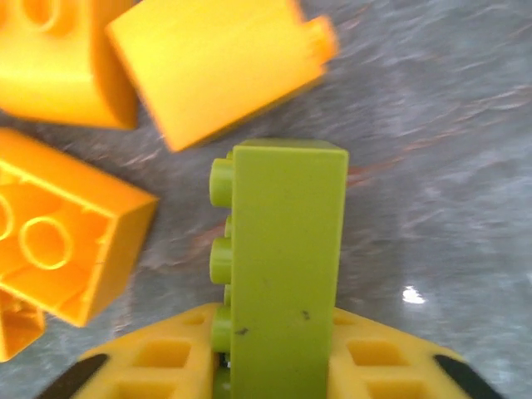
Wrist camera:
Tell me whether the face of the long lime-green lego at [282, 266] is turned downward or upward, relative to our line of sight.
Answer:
Down.
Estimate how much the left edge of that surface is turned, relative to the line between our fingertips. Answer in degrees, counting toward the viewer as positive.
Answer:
-3
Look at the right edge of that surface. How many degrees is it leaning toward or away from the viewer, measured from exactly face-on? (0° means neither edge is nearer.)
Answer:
1 degree toward.
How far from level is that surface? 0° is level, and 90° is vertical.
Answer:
5 degrees.
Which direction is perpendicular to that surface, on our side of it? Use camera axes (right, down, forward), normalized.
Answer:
x=-0.06, y=0.21, z=-0.98
